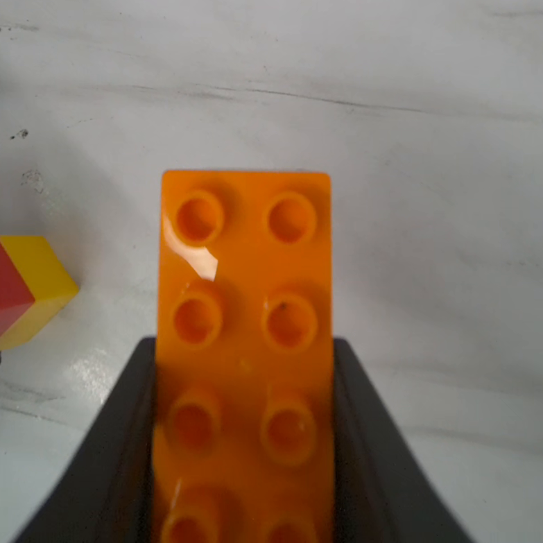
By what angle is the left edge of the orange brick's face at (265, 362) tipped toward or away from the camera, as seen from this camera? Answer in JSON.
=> {"direction": "toward", "degrees": 3}
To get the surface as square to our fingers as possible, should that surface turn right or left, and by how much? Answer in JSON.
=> {"turn": "none", "degrees": 0}
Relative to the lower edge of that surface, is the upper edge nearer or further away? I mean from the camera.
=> nearer
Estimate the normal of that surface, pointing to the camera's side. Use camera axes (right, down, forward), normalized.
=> x=0.06, y=0.13, z=-0.99
